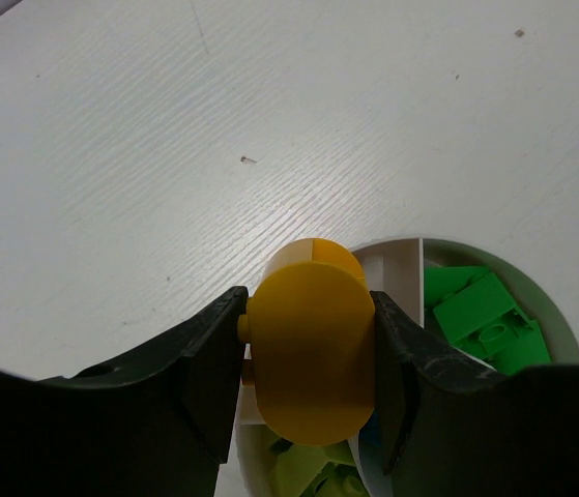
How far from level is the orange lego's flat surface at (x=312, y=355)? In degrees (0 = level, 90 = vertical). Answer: 14 deg
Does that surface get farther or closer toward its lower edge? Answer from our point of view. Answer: Farther
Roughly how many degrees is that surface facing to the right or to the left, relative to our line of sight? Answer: 3 deg left
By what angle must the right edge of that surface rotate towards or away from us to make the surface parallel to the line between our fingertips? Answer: 0 deg
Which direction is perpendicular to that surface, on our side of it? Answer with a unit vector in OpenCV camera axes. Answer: [-0.10, 0.17, -0.98]
